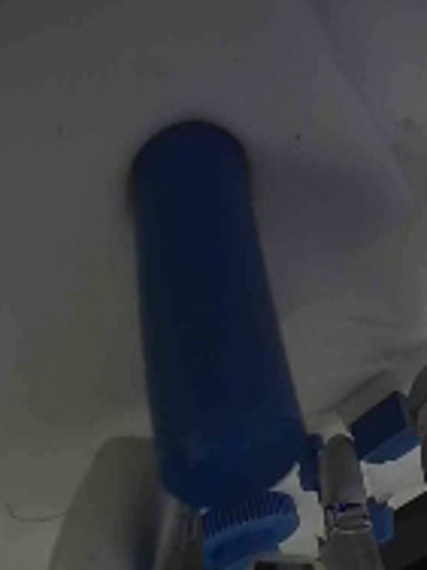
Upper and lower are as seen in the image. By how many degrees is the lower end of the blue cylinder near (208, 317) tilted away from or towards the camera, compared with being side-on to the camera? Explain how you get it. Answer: Ends: lower (245, 498); upper (185, 123)
Axis, upper to lower (right, down, forward): x=0.17, y=0.75, z=-0.64
Result: 42° towards the camera
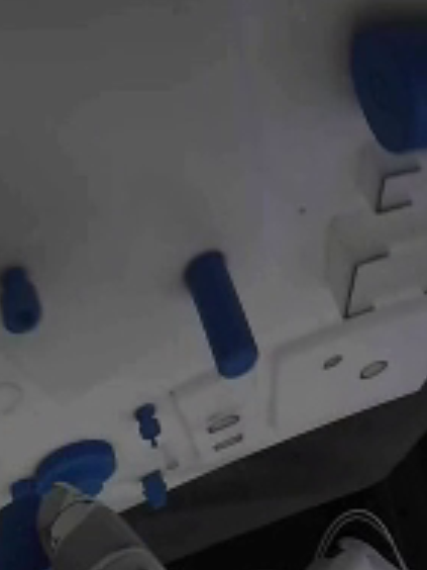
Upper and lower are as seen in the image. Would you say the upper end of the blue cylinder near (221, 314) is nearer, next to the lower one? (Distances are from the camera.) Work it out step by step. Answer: Ends: upper (198, 256); lower (242, 373)
Axis, lower to upper (right, down, forward): x=-0.36, y=-0.78, z=0.52
Result: no
